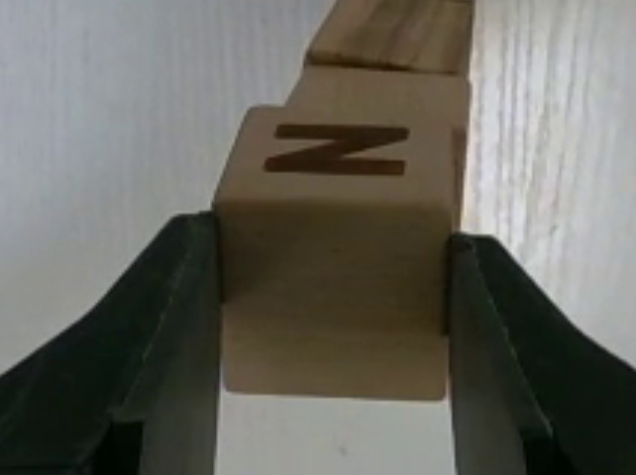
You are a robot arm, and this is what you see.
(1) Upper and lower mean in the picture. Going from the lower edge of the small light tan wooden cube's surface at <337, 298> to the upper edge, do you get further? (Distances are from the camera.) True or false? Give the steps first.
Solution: Normal (right, down, forward): (-0.08, 0.52, -0.85)
Result: False
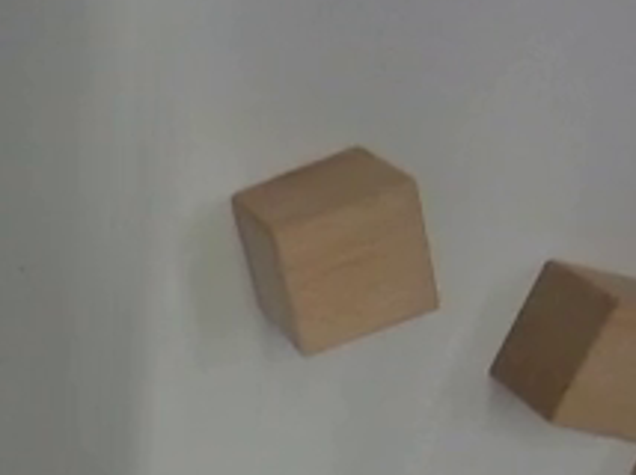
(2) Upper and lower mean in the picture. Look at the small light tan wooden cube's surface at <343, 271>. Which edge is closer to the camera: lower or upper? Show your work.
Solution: Normal (right, down, forward): (0.31, 0.29, -0.91)
Result: Upper
